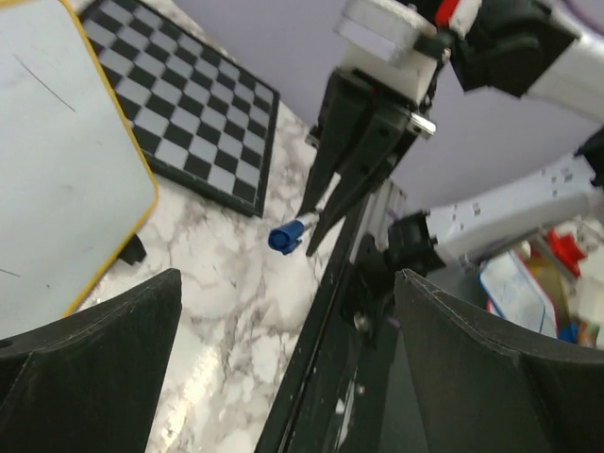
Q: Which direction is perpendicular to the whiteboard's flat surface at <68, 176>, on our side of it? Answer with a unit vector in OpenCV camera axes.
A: x=0.97, y=0.03, z=-0.25
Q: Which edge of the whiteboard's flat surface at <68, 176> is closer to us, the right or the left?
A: Left.
